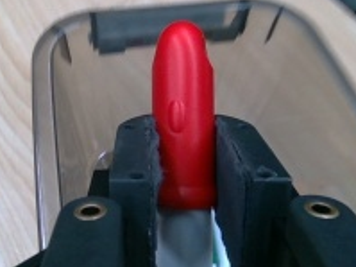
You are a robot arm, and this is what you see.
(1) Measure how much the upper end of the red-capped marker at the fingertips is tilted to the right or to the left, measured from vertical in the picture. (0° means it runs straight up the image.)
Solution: left by 2°
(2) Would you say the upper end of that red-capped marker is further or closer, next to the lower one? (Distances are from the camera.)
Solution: further
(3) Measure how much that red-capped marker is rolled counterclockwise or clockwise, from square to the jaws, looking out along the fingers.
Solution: CCW by 1°
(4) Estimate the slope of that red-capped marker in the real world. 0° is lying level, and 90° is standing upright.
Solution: 19°
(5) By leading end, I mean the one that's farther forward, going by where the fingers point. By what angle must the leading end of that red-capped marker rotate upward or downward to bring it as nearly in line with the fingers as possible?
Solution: turn it down by 58°
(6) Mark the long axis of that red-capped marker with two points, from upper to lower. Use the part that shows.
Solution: (181, 22) and (189, 209)
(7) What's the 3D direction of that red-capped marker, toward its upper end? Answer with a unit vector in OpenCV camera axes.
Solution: x=-0.03, y=-0.98, z=0.22
